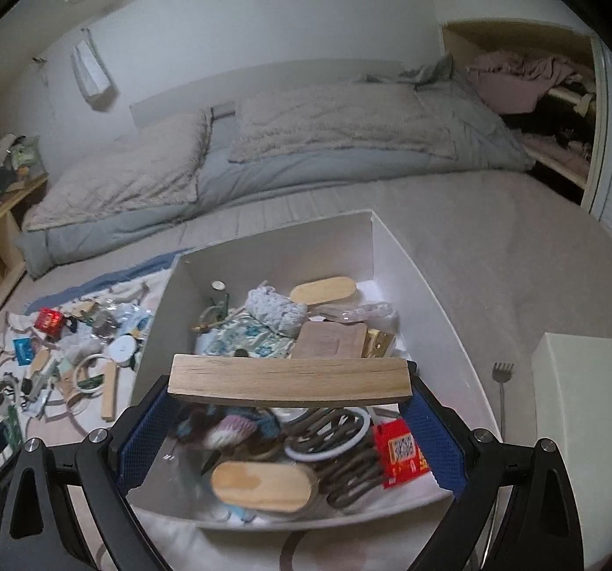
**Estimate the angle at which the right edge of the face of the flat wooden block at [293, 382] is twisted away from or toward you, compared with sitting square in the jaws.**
toward by 1°

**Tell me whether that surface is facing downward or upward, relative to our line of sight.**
up

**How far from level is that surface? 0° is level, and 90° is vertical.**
13°

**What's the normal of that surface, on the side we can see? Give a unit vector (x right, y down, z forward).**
(0.03, -0.65, -0.76)

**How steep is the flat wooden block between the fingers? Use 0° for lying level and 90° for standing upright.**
11°

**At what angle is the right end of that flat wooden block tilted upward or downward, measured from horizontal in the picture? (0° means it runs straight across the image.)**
down by 2°

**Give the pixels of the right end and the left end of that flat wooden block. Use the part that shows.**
[410, 381] and [168, 375]

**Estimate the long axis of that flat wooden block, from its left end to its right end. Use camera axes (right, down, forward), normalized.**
(1.00, 0.02, 0.03)

